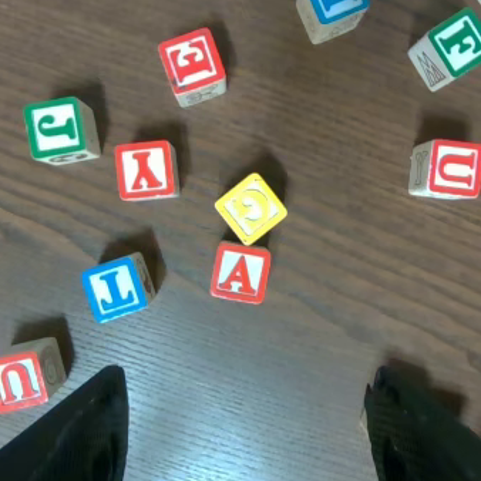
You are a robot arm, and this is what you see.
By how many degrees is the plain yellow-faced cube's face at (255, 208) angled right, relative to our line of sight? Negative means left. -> 4
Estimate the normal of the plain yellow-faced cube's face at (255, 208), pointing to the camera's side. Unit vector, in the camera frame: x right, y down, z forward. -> x=0.03, y=0.05, z=-1.00
